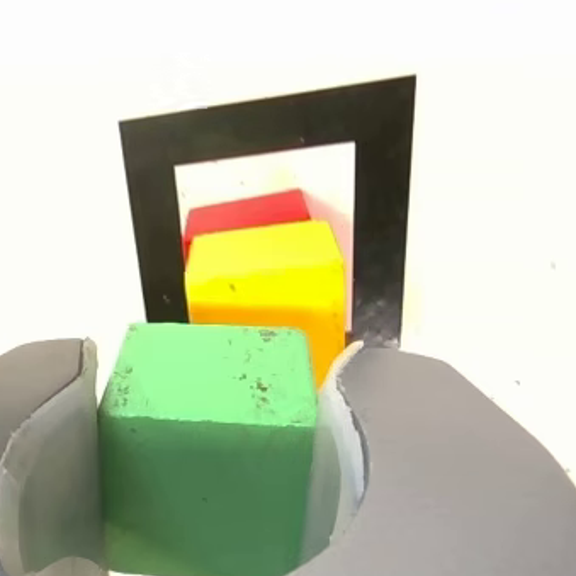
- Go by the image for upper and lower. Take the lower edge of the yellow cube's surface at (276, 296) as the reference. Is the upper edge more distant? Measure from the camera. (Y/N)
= N
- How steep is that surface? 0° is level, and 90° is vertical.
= 5 degrees.
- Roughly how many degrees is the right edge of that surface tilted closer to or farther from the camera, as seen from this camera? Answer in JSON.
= {"direction": "farther", "degrees": 3}
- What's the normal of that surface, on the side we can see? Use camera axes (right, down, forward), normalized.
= [0.06, 0.28, -0.96]
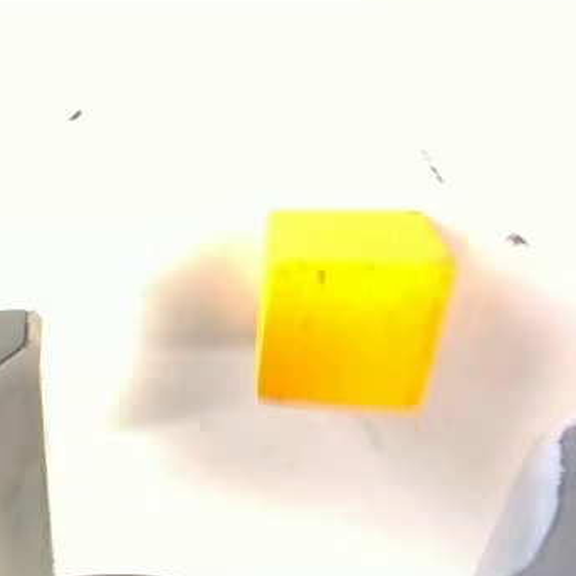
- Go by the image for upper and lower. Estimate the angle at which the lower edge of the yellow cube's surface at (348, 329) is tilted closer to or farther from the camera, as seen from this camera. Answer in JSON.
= {"direction": "farther", "degrees": 26}
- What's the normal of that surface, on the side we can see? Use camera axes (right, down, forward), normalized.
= [0.03, 0.38, -0.92]
